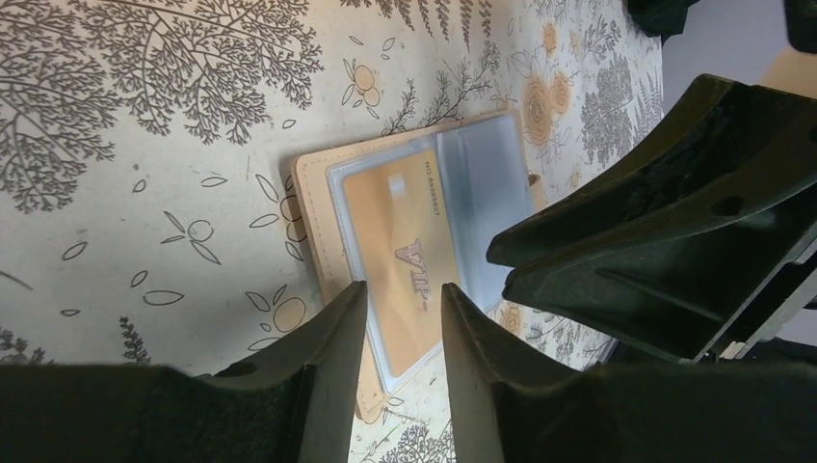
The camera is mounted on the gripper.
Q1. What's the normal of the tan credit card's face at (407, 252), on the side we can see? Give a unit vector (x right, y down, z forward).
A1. (0.73, 0.03, -0.69)

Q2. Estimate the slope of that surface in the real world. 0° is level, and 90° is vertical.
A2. 1°

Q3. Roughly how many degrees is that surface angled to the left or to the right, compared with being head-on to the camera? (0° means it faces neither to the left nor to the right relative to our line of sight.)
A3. to the right by 47°

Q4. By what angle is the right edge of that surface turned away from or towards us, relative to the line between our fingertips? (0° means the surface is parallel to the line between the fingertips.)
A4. away from us by 47°

